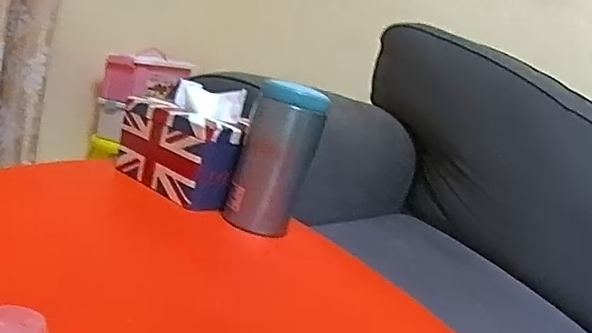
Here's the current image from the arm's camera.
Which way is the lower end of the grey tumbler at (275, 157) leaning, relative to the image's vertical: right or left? Left.
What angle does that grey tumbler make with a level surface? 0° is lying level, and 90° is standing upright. 88 deg.
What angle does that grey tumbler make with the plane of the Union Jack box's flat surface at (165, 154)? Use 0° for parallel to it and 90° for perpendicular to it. 2 deg.
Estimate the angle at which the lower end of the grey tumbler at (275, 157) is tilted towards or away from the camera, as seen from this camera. Away from the camera by 11 deg.
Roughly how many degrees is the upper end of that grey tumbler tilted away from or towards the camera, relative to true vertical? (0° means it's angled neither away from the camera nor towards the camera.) 0 deg.
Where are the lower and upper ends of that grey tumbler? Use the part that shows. (249, 231) and (302, 84)
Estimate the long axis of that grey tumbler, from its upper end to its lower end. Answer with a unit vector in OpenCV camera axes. [-0.34, 0.92, 0.19]
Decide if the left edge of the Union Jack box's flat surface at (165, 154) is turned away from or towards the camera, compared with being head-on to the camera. Away from the camera.
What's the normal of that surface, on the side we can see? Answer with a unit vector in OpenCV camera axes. [-0.68, -0.07, -0.73]
